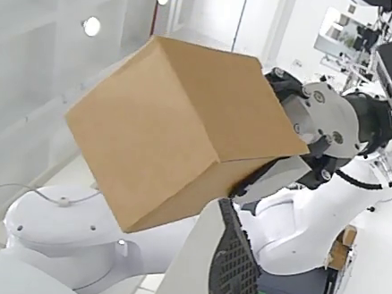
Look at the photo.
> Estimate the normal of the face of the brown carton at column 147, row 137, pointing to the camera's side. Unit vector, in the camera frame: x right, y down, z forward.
[-0.53, -0.06, -0.85]
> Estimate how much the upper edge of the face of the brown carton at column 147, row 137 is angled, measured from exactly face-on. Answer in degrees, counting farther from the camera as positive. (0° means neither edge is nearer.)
6
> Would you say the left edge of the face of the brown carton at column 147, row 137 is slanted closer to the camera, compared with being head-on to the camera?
No
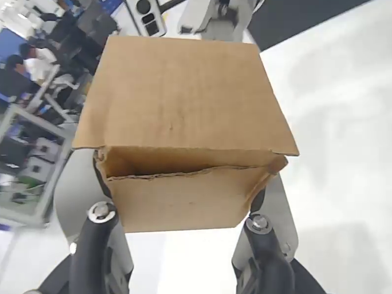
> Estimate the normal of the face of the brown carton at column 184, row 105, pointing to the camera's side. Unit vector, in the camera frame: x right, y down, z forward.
[0.11, -0.62, -0.78]
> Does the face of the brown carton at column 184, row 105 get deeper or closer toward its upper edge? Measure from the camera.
Deeper
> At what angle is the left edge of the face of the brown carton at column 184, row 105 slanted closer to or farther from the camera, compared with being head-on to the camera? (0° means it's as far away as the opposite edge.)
Closer by 6 degrees
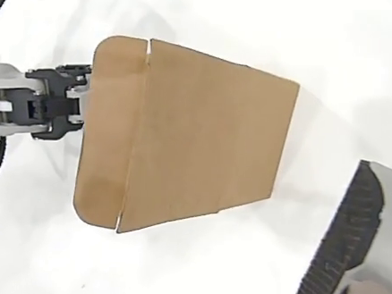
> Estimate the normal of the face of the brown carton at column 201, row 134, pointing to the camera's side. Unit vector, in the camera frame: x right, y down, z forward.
[0.82, 0.25, -0.51]
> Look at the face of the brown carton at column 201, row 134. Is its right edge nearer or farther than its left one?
Farther
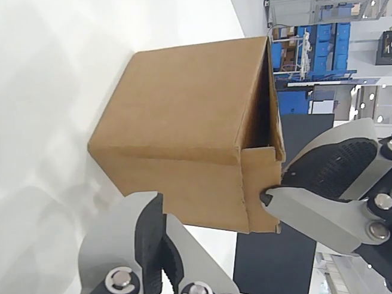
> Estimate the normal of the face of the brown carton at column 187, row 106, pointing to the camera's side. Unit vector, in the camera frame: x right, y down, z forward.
[-0.12, -0.65, -0.75]
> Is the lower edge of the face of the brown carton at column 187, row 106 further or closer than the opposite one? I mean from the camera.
Closer
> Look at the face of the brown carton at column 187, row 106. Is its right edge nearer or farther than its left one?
Nearer
